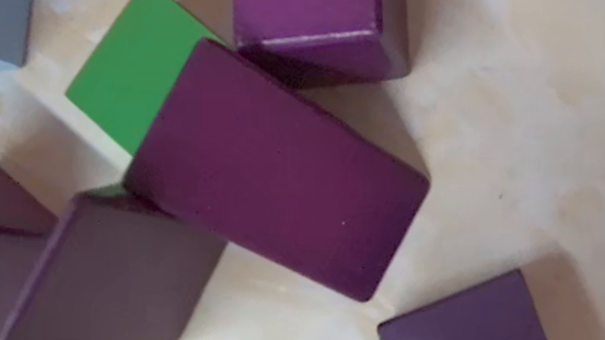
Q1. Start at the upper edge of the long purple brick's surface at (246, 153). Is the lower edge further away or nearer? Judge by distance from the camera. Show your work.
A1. Normal (right, down, forward): (0.33, 0.26, -0.91)
Result: further away

